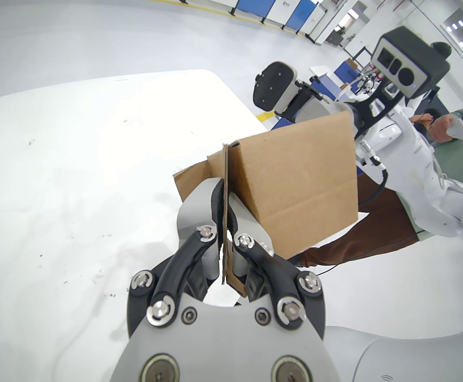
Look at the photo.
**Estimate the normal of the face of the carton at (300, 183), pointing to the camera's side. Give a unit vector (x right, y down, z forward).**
[0.32, 0.15, -0.93]

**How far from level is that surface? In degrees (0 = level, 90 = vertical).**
38°

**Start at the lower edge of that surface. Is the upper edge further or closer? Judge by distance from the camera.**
Closer

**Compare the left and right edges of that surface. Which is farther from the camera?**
The right edge

